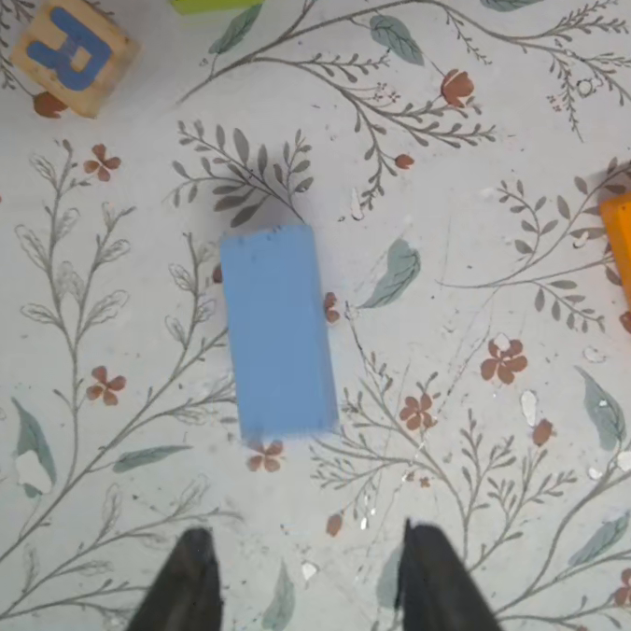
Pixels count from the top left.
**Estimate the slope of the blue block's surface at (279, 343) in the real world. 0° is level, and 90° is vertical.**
3 deg

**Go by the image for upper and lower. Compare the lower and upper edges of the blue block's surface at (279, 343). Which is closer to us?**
upper

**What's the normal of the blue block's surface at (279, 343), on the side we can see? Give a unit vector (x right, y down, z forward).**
(-0.05, 0.22, -0.97)

